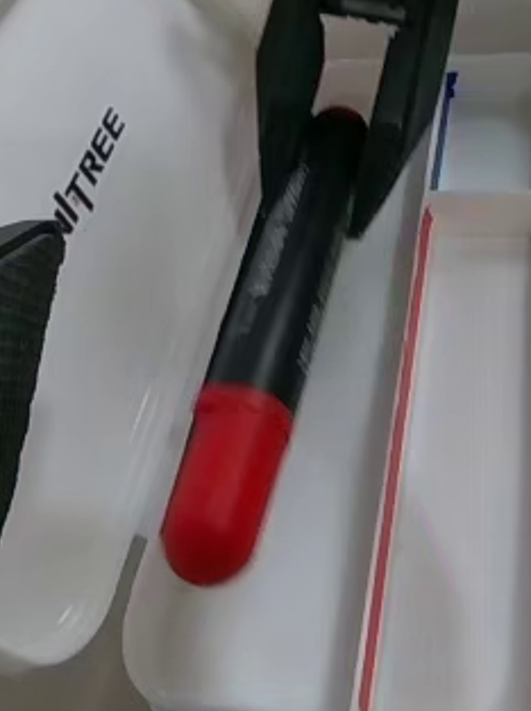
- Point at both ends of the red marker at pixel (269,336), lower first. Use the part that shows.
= (188,581) and (345,109)
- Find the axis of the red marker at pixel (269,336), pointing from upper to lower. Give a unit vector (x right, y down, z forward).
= [-0.26, 0.80, -0.54]
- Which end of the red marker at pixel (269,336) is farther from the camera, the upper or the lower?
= upper
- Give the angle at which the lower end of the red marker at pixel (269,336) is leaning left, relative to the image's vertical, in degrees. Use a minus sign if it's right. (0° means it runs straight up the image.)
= 18
